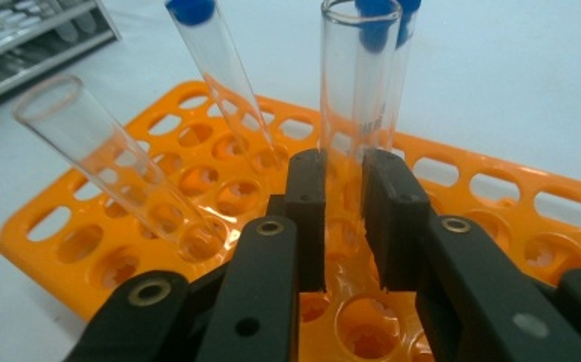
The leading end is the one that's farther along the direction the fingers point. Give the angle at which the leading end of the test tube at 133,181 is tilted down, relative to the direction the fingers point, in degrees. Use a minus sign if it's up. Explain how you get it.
Ends: right 212,256; left 34,86
Axis, left to right (right, down, forward): x=0.25, y=0.60, z=0.76
Fingers: x=0.08, y=-0.31, z=0.95
Result: 55
